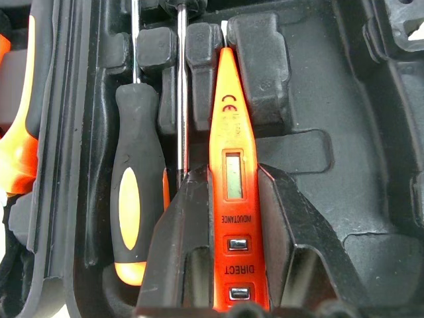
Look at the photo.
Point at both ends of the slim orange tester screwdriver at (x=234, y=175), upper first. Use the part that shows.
(x=227, y=47) and (x=242, y=311)

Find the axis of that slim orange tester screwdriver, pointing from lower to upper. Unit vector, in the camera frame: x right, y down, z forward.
[-0.03, -0.94, 0.33]

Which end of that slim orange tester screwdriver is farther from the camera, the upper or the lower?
Upper

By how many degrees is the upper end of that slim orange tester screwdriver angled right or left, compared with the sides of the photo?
3° left

